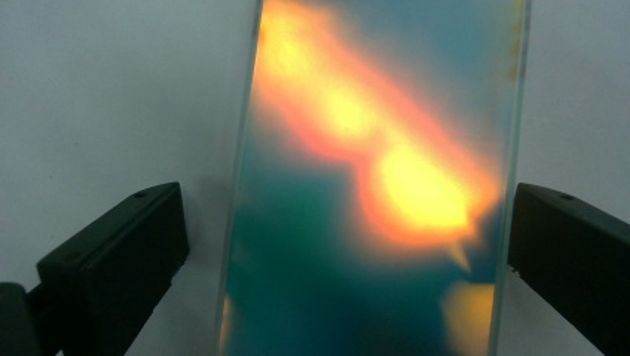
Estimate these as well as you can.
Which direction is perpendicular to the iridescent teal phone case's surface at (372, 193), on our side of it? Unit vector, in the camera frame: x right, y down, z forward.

[-0.01, -0.03, -1.00]

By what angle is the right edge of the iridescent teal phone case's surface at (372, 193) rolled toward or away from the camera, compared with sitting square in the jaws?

toward by 1 degree

